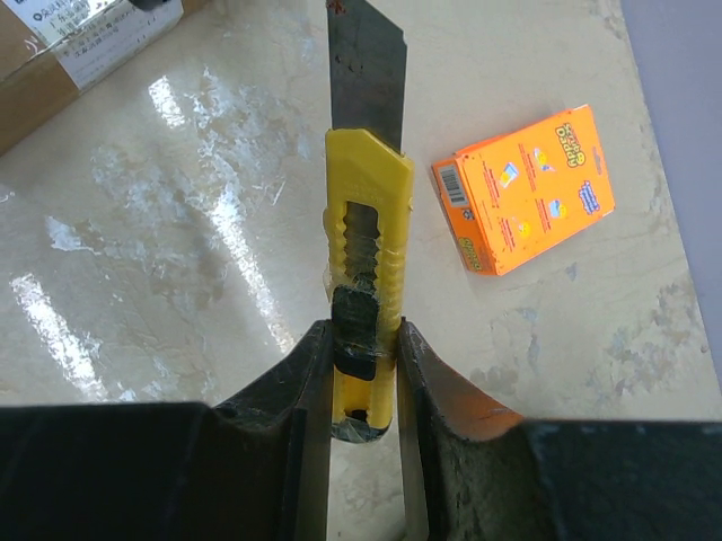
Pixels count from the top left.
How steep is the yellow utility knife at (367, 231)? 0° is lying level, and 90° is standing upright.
28°.
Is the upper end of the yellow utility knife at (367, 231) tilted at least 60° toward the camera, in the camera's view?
No.
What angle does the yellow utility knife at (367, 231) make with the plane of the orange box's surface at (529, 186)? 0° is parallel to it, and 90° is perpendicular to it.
28°.
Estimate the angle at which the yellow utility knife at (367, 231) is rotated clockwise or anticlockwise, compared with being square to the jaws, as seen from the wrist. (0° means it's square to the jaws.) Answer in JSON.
{"direction": "clockwise", "degrees": 1}
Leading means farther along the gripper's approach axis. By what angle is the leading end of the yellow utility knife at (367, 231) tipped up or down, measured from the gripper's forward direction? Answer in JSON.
{"direction": "up", "degrees": 74}
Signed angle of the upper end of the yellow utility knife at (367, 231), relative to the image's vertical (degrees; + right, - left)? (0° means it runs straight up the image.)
0
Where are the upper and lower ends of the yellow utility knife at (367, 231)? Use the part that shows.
(369, 0) and (366, 442)
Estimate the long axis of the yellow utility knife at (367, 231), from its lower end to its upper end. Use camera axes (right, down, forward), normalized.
(0.00, -0.84, -0.55)
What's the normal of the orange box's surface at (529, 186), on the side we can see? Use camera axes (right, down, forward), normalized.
(0.39, 0.04, -0.92)
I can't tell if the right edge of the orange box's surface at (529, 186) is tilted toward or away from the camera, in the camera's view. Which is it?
Away.
